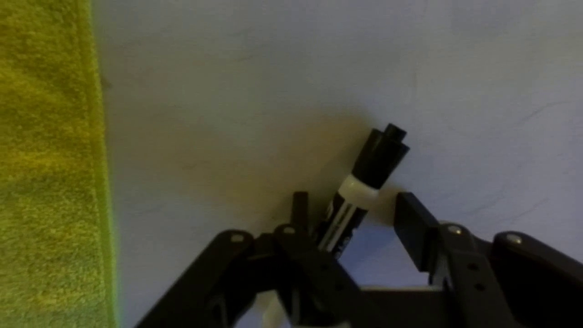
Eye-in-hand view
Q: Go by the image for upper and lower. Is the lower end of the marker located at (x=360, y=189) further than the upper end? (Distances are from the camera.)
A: yes
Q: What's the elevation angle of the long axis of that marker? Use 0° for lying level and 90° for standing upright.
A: 1°
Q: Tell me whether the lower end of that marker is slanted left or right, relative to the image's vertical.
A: left
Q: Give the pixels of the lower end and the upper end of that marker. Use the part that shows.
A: (x=324, y=251) and (x=396, y=126)
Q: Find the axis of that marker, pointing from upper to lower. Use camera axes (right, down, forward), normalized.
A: [-0.43, 0.86, 0.26]
